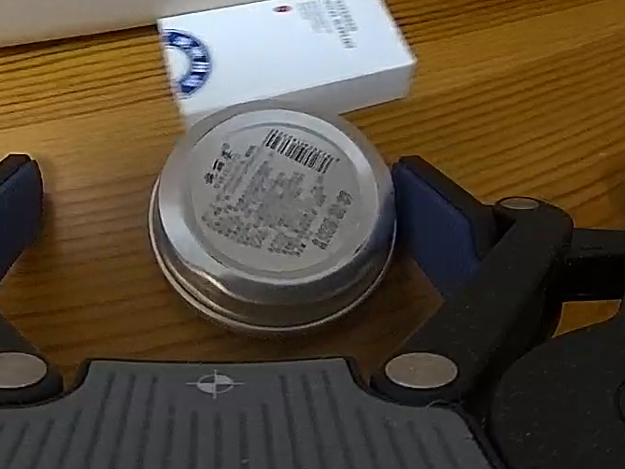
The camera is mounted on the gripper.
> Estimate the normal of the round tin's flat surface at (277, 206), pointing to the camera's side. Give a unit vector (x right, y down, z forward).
(0.12, -0.33, -0.93)
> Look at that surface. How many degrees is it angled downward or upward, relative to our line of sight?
Up by 22 degrees.
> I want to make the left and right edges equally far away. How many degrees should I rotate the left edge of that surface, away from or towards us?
Turn it away from us by 5 degrees.
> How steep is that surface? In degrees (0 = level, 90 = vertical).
5 degrees.
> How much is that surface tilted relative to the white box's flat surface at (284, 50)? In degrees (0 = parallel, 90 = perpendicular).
5 degrees.
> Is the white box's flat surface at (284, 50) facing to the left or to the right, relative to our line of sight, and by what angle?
Right by 5 degrees.
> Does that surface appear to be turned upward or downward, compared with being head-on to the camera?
Up.
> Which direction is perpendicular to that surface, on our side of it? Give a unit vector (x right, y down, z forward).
(0.10, -0.41, -0.91)
